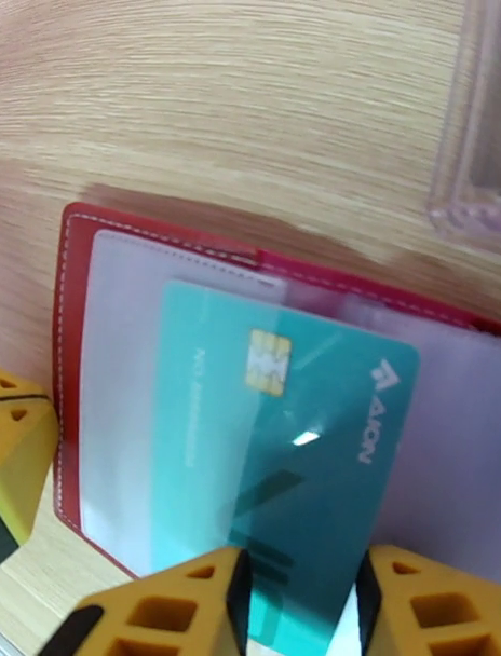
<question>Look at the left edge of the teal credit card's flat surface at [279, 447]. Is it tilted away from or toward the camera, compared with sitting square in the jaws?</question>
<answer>away</answer>
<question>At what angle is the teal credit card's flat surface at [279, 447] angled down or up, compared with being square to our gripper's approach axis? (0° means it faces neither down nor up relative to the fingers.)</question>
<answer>21 degrees up</answer>
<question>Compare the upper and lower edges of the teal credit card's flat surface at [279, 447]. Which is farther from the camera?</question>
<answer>lower</answer>
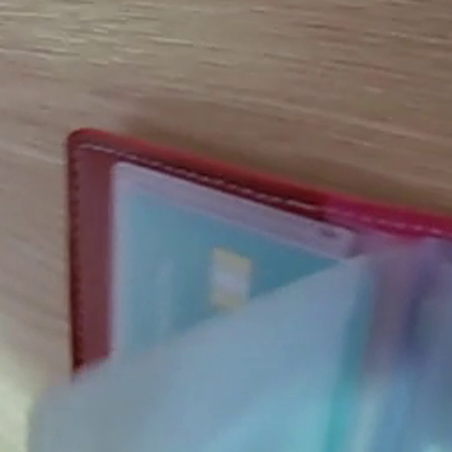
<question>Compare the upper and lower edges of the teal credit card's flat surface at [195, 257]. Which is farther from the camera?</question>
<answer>lower</answer>
